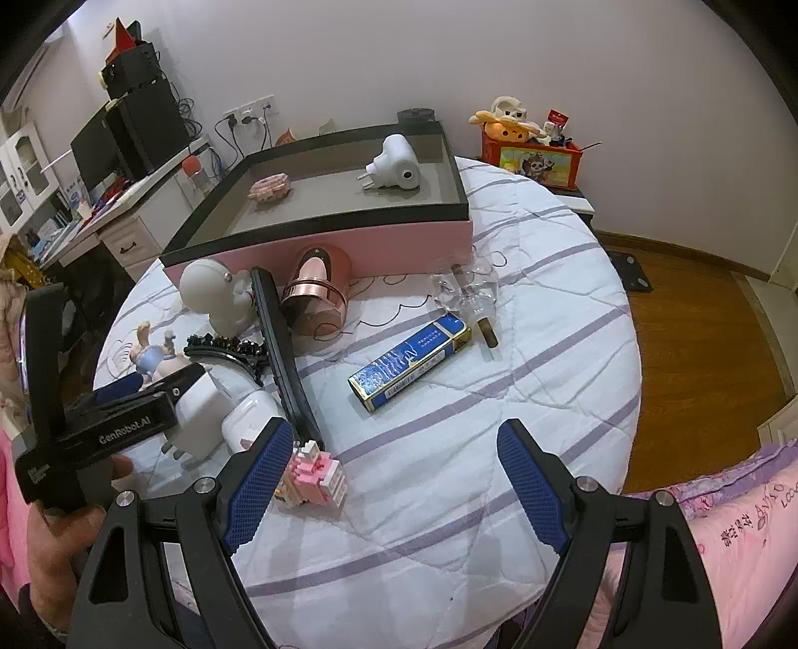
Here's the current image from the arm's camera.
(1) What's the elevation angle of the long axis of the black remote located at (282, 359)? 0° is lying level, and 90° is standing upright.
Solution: 1 degree
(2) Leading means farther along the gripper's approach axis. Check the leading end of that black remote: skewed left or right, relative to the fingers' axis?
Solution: Left
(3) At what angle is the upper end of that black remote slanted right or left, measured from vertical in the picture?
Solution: 17 degrees left
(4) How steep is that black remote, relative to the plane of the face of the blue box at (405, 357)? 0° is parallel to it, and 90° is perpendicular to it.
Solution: 2 degrees
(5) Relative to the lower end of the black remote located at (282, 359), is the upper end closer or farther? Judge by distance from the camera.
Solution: Farther
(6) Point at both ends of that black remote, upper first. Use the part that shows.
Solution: (258, 265) and (313, 450)
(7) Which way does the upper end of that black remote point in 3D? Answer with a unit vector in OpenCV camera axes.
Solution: (-0.45, -0.68, 0.58)
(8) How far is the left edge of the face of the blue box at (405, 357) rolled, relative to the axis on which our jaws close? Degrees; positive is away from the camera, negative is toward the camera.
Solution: 5
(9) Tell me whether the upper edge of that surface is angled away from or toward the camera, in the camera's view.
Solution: Away from the camera
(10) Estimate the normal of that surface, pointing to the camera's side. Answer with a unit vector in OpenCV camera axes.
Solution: (-0.07, -0.60, -0.80)
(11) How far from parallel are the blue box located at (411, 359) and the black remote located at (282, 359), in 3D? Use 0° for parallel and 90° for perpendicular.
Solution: 78 degrees
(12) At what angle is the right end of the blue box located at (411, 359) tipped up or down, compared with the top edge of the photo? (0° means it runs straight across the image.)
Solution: 36 degrees up
